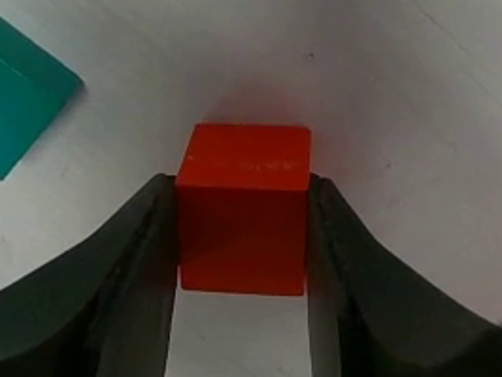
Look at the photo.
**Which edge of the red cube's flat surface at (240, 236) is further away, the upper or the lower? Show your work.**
Normal (right, down, forward): (-0.09, 0.52, -0.85)
Result: Lower.

